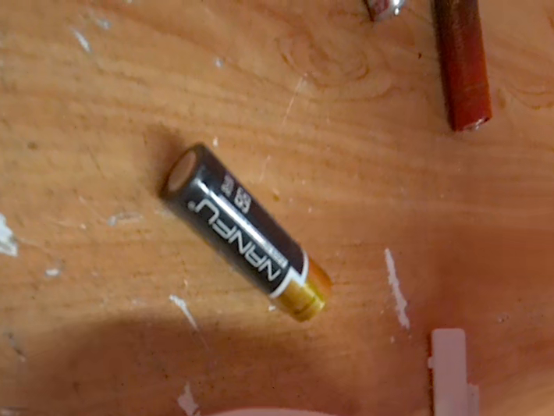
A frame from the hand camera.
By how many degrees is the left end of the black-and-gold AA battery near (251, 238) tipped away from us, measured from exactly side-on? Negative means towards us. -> -28
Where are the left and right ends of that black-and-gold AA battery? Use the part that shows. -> (175, 163) and (321, 308)
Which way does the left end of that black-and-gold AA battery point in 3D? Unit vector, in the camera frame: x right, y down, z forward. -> (-0.64, -0.61, -0.46)
